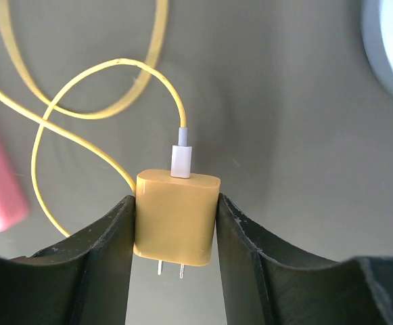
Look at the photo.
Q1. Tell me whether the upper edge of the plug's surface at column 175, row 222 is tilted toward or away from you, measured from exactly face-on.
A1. toward

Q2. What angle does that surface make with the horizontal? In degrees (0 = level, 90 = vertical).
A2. 19°

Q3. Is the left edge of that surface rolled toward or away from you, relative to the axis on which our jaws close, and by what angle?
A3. away by 7°

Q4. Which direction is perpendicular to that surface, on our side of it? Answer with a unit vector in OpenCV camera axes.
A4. (-0.06, 0.13, -0.99)

